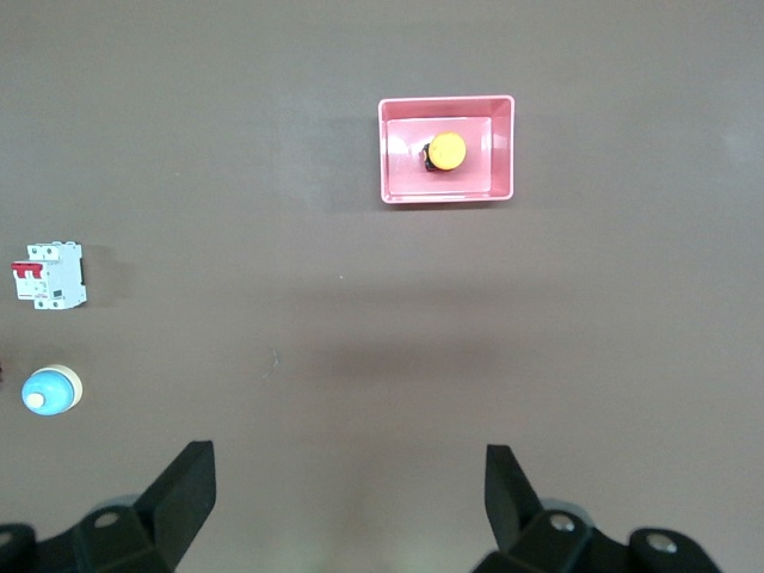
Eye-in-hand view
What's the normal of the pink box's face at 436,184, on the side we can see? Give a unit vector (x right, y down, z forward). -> (0.00, 0.19, -0.98)
